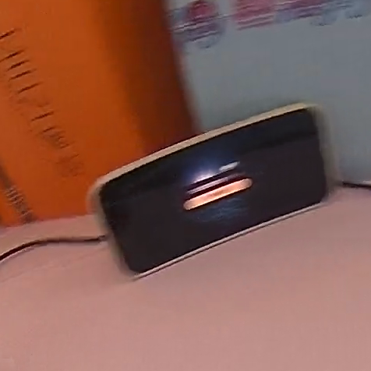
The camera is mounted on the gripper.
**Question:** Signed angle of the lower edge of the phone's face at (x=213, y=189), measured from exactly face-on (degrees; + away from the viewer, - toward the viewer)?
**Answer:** 17

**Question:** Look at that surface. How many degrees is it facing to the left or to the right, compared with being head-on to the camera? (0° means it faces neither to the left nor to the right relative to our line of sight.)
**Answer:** 7 degrees right

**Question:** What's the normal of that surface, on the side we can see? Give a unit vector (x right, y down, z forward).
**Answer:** [0.08, 0.28, -0.96]

